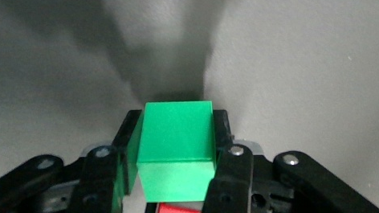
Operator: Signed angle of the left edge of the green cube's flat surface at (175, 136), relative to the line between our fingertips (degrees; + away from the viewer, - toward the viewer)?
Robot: -2
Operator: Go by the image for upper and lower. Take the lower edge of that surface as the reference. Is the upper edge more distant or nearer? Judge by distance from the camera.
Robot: More distant
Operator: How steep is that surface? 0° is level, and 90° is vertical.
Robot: 88 degrees
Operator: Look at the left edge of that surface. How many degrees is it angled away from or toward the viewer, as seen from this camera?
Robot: Away from the viewer by 2 degrees
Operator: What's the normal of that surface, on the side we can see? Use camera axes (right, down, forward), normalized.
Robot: [0.00, -0.63, -0.78]
